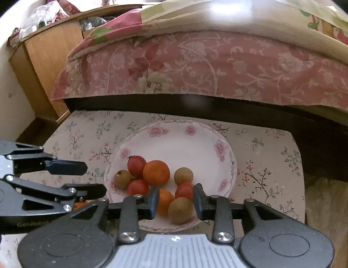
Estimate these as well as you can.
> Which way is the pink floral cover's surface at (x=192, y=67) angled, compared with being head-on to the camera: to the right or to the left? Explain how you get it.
Normal (right, down, forward): (-0.40, 0.38, -0.83)
Result: to the left
